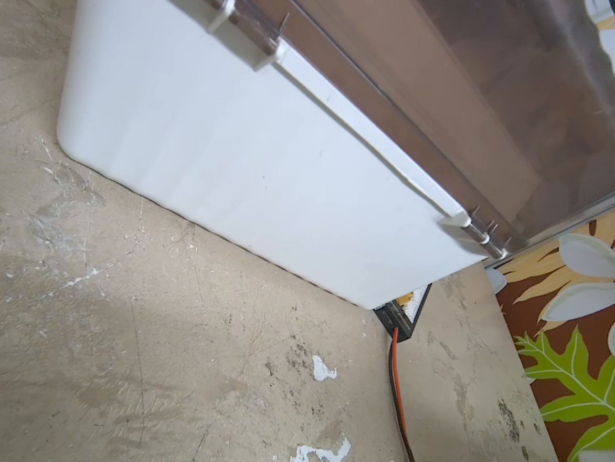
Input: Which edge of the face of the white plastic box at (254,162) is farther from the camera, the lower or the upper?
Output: lower
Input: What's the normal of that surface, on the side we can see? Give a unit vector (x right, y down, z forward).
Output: x=0.02, y=0.79, z=-0.61
